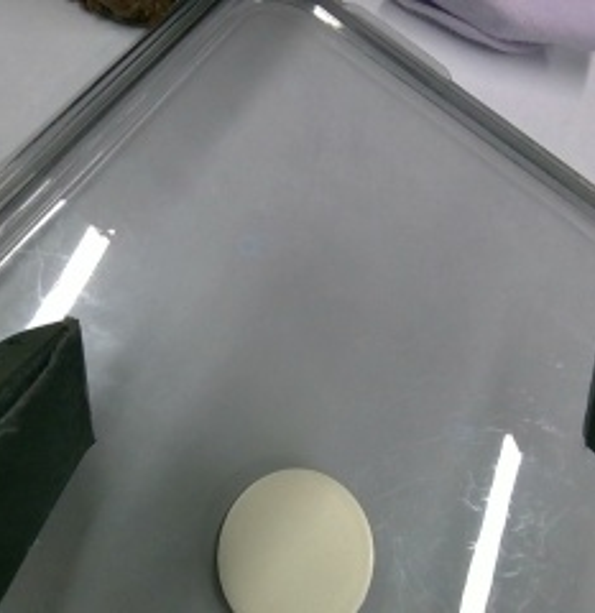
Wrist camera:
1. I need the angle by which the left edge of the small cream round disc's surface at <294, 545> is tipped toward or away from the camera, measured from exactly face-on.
20° toward the camera.
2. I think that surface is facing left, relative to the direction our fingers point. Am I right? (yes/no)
No.
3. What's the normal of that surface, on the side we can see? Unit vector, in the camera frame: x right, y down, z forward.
[0.34, -0.33, -0.88]
